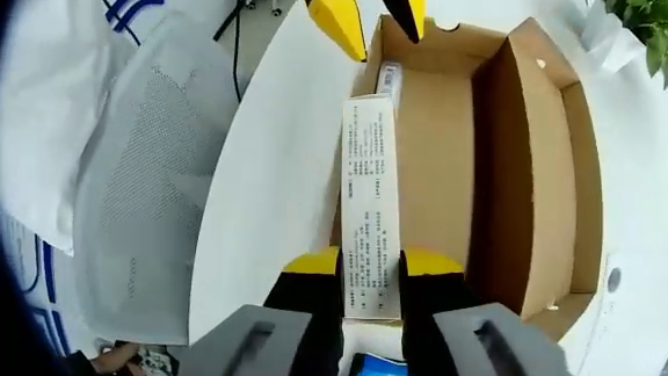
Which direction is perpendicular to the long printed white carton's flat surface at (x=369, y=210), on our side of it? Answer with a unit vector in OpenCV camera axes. x=-0.26, y=-0.15, z=-0.95
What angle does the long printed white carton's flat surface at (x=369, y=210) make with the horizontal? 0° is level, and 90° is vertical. 5 deg
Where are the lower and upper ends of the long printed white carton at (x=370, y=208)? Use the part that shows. (x=371, y=321) and (x=369, y=94)
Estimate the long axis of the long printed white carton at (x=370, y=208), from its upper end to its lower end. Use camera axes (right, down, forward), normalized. x=-0.03, y=0.99, z=-0.16
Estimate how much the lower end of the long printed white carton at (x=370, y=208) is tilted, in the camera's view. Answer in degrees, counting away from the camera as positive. -5
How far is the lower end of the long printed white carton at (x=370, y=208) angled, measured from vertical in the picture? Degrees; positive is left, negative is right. -1
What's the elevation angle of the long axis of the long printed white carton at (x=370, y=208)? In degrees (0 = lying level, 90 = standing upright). 3 deg
